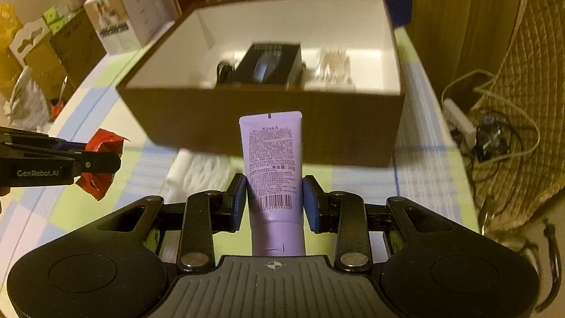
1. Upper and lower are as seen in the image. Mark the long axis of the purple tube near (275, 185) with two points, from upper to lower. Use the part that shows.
(271, 112) and (279, 257)
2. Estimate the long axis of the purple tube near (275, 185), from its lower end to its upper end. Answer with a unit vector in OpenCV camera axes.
(-0.06, -1.00, 0.06)
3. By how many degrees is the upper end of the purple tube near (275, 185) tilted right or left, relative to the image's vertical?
left by 3 deg
